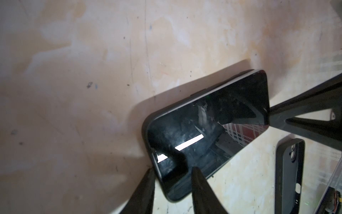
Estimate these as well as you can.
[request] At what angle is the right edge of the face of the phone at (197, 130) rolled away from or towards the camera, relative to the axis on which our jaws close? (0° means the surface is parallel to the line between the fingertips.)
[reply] Away by 23°.
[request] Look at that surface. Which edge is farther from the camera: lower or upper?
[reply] Lower.
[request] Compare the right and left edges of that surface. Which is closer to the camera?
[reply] Left.
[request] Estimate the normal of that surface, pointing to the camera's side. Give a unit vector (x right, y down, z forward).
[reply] (0.39, 0.10, -0.92)
